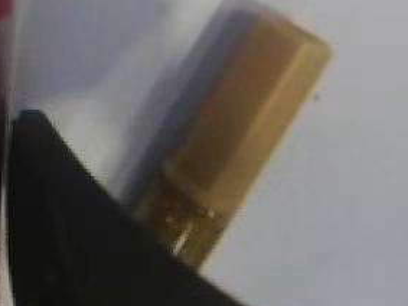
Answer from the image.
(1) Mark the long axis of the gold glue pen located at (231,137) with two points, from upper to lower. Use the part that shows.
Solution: (301,28) and (162,246)
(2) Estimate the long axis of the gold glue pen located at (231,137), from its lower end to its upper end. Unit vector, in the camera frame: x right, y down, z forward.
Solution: (0.51, -0.80, -0.31)
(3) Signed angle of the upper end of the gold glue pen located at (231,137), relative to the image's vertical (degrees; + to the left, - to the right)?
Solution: -33
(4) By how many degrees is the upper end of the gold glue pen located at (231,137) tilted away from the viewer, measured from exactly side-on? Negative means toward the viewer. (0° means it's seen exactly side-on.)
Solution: -17
